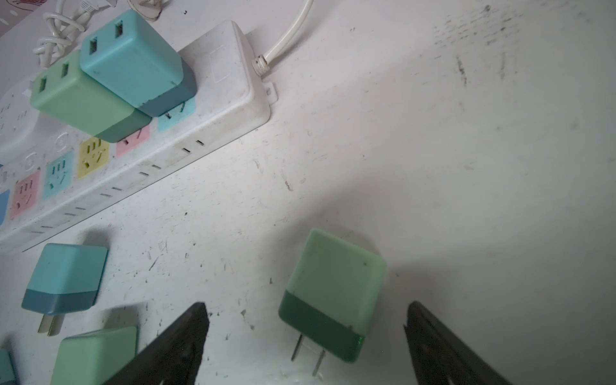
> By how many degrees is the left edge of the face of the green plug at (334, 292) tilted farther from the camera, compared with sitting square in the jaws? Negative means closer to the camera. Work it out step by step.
Normal (right, down, forward): [-0.27, -0.29, -0.92]
Line between the fingertips: [1.00, 0.00, 0.01]
Result: 17
